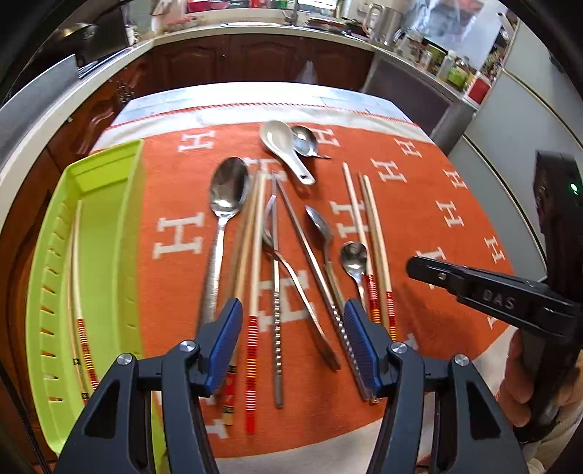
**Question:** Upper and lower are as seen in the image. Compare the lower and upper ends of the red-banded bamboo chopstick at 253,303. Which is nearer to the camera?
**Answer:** the lower end

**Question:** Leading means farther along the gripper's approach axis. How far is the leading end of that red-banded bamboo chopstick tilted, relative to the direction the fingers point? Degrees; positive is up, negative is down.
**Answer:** 46

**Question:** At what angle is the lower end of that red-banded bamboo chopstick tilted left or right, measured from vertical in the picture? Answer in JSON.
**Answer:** {"direction": "left", "degrees": 3}

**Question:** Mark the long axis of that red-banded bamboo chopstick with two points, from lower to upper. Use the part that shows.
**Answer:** 252,433 and 263,171

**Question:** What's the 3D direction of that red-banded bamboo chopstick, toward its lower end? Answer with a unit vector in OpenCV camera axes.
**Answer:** [0.01, 0.85, -0.52]

